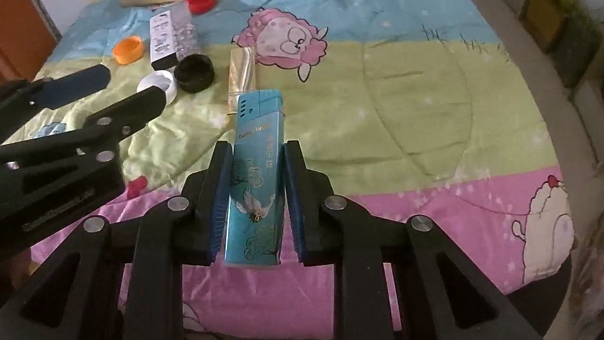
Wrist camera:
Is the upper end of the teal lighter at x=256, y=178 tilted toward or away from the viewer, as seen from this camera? Away from the viewer.
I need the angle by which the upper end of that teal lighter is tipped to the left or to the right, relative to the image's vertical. To the right by 3 degrees.
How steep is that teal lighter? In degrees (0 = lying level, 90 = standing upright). 7 degrees.
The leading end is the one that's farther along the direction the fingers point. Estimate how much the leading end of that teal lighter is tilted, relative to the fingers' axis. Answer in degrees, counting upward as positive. 39
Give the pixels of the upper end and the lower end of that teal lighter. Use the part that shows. x=260, y=88 and x=252, y=267
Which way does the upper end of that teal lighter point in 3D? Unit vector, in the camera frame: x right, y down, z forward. [-0.03, -0.96, 0.29]
